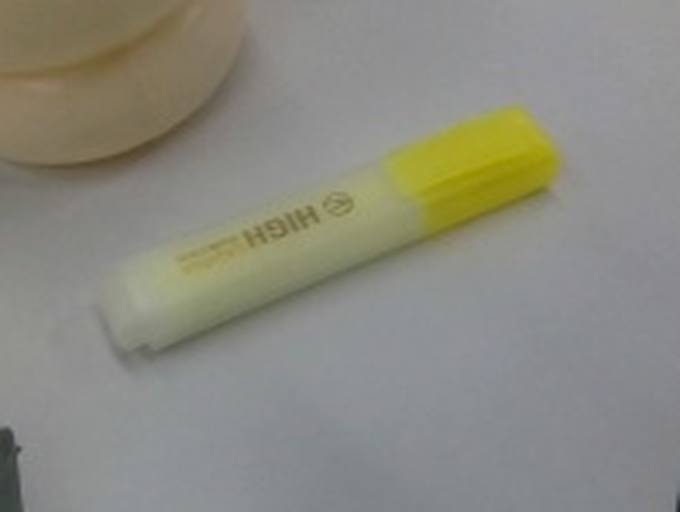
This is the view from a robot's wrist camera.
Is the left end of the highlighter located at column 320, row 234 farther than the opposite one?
No
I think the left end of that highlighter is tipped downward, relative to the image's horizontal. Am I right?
Yes
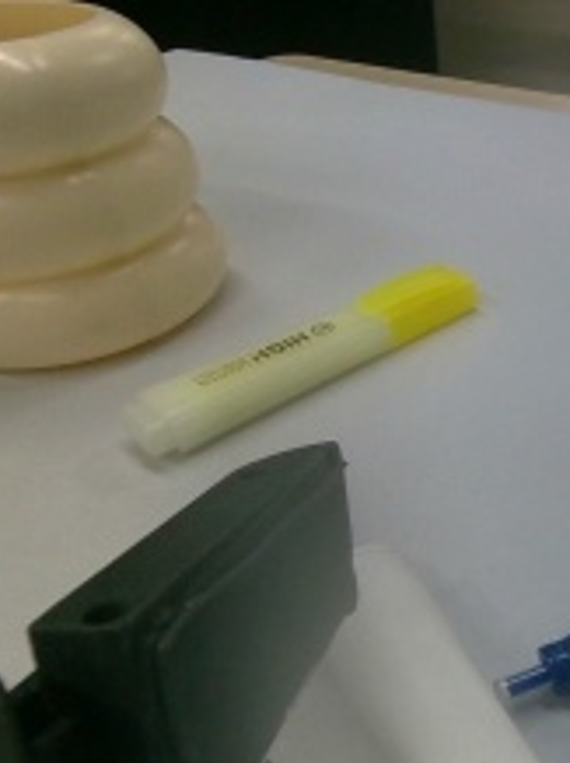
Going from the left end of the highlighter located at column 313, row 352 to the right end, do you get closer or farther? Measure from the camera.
Farther
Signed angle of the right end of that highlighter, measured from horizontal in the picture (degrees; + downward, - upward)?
-27
